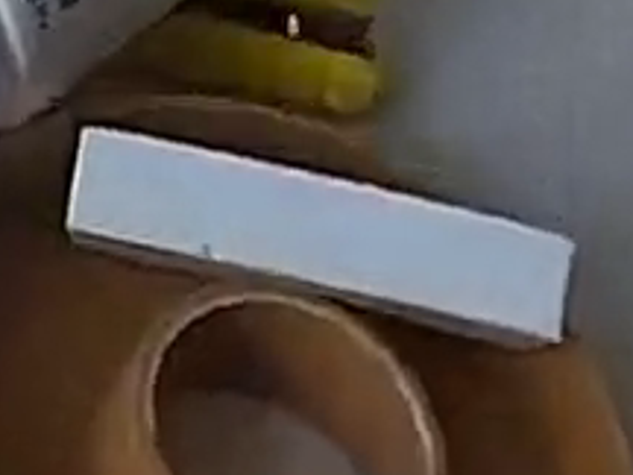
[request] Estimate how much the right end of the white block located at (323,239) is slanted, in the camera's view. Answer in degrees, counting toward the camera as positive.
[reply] -4
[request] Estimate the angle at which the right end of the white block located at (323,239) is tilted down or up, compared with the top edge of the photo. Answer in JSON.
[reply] {"direction": "down", "degrees": 14}
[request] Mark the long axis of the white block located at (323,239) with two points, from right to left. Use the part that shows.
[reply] (572,305) and (69,180)
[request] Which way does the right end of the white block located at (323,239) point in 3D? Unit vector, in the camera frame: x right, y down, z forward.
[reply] x=0.98, y=0.20, z=0.07
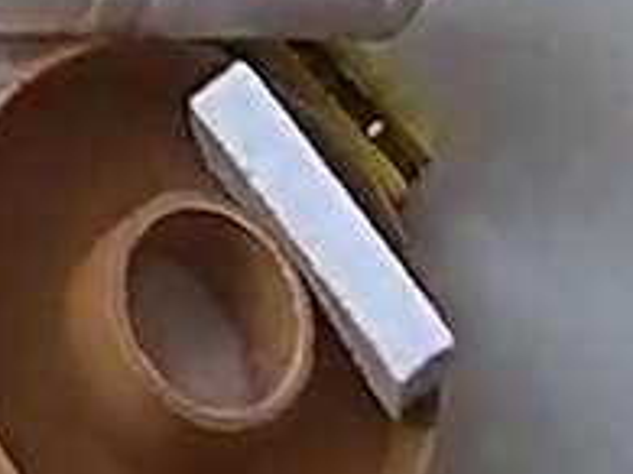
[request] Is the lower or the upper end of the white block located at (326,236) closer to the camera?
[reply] the lower end
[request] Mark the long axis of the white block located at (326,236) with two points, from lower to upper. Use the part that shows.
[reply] (440,394) and (206,80)
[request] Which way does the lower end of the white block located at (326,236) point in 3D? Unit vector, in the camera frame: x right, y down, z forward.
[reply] x=0.62, y=0.76, z=-0.20
